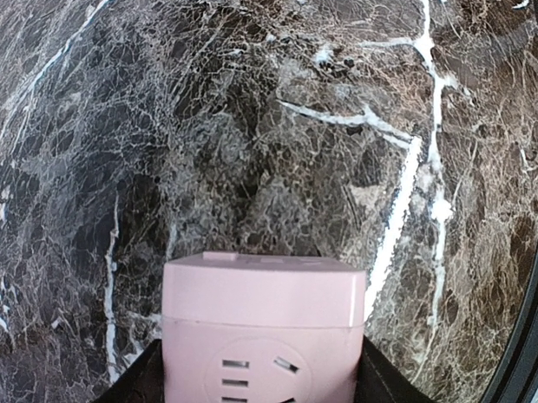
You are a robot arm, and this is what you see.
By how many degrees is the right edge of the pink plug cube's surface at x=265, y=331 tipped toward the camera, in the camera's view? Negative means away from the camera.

-1

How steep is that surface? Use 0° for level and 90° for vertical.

2 degrees

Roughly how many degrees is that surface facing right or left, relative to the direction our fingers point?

left by 1 degree

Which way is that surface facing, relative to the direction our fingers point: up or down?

up

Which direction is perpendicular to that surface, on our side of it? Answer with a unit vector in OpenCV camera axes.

(0.03, -0.11, -0.99)

